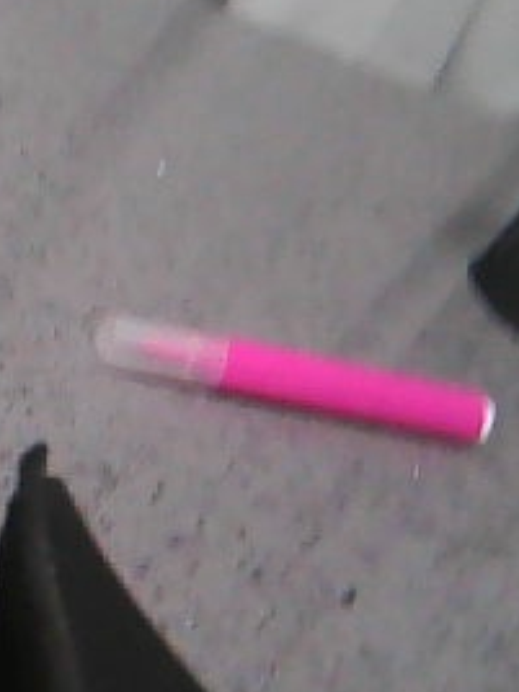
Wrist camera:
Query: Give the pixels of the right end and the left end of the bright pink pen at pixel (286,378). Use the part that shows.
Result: (494,421) and (95,338)
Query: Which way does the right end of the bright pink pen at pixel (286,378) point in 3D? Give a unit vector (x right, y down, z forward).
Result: [0.83, 0.17, 0.53]
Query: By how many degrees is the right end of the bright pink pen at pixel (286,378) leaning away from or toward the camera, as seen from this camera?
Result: 34 degrees away from the camera
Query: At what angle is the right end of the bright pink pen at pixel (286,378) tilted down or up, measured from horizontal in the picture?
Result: 12 degrees down
